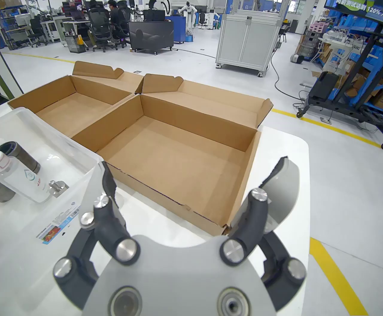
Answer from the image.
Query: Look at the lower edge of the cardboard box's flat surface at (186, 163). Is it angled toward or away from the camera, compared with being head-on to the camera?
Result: Toward
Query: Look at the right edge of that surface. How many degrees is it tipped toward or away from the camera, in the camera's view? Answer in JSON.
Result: {"direction": "away", "degrees": 2}
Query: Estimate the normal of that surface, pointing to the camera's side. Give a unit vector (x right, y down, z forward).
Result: (0.05, -0.63, -0.77)
